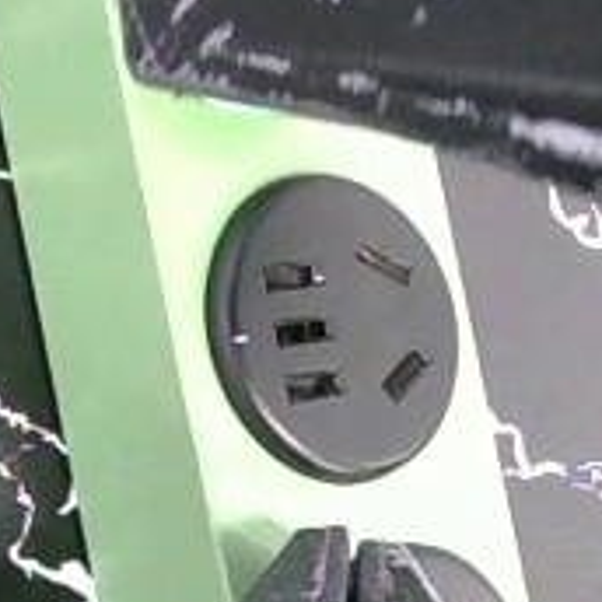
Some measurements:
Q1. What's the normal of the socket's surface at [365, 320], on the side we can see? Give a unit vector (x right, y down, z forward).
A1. x=0.60, y=-0.22, z=-0.77

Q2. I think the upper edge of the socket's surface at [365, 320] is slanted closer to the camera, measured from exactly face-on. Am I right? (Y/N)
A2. N

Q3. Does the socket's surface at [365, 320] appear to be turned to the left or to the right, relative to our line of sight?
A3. right

